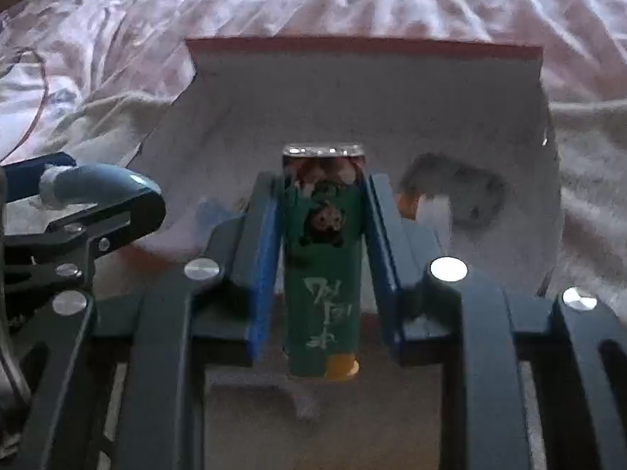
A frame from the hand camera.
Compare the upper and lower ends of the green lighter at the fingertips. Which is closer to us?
The upper end.
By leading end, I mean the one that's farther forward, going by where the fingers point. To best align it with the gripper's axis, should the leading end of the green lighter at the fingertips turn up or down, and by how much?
Turn it down by 69 degrees.
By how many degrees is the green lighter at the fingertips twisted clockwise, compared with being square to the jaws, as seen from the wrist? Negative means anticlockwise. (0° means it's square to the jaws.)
0
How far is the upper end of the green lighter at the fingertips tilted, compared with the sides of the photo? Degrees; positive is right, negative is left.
1
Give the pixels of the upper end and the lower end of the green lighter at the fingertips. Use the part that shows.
(323, 144) and (320, 380)
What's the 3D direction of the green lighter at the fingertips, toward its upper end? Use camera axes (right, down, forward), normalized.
x=0.01, y=-0.97, z=-0.26
